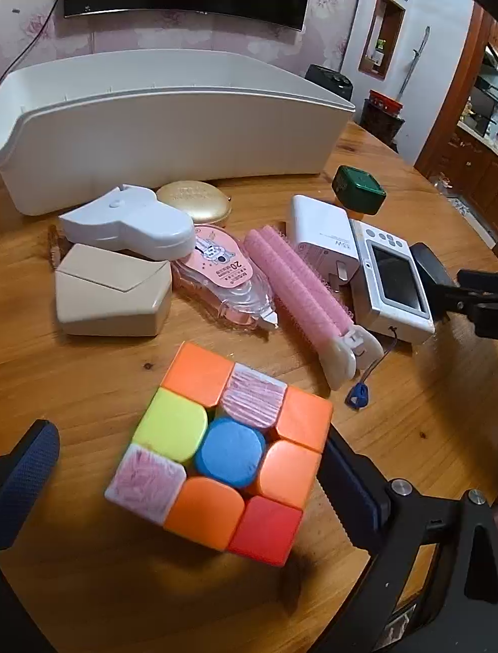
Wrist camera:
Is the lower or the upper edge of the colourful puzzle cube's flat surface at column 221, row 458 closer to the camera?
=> Lower.
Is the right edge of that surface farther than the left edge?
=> Yes.
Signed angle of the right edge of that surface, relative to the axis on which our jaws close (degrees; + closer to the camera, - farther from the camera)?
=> -2
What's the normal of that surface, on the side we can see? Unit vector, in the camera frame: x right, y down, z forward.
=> x=0.24, y=-0.56, z=-0.79
